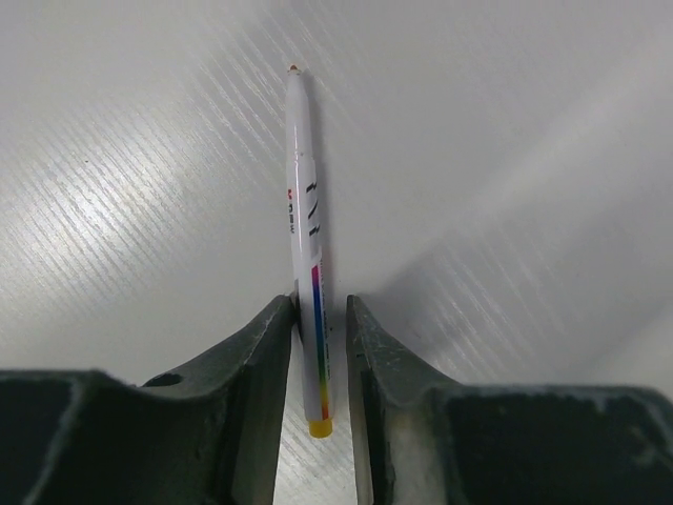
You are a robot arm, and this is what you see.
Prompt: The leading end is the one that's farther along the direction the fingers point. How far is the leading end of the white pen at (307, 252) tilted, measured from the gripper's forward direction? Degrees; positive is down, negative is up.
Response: -44

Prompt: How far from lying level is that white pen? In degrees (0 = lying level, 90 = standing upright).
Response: 5°

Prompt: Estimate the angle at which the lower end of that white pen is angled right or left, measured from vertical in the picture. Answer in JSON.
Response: {"direction": "right", "degrees": 5}

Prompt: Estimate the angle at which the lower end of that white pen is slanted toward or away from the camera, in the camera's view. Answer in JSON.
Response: {"direction": "away", "degrees": 4}

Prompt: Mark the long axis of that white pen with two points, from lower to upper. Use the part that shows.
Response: (321, 437) and (292, 65)

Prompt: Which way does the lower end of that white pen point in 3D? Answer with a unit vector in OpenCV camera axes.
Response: [0.07, 1.00, 0.06]

